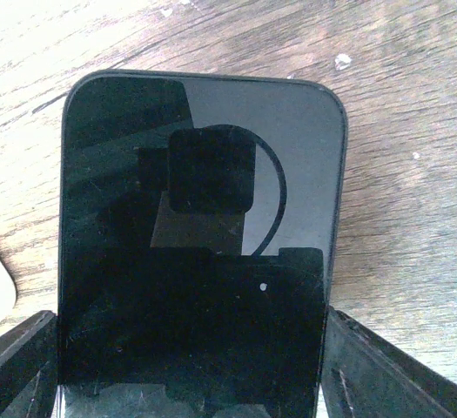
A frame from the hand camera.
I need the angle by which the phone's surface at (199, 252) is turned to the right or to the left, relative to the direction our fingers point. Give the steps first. Normal (right, down, forward): (0.12, 0.08, -0.99)
Fingers: (-0.10, -0.42, 0.90)
Result: Right by 1°
